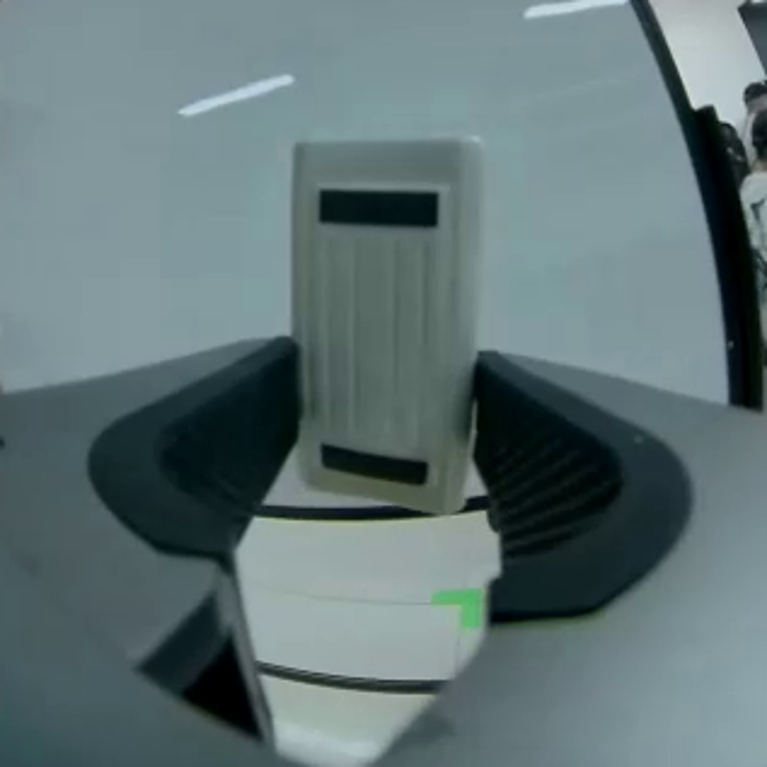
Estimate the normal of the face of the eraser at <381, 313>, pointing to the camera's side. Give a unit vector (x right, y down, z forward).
[-0.22, 0.51, -0.83]
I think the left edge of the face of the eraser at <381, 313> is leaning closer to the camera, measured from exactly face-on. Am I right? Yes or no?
no
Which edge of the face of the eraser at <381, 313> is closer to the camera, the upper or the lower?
the upper edge
